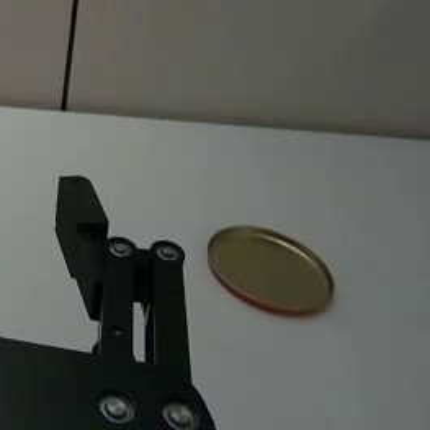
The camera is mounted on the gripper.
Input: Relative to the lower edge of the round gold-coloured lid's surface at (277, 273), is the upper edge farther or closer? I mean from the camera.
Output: Farther.
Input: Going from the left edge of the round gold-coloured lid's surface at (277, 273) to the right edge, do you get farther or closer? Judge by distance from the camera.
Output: Farther.
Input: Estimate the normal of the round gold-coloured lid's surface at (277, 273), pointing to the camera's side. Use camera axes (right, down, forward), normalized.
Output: [0.24, -0.73, -0.64]
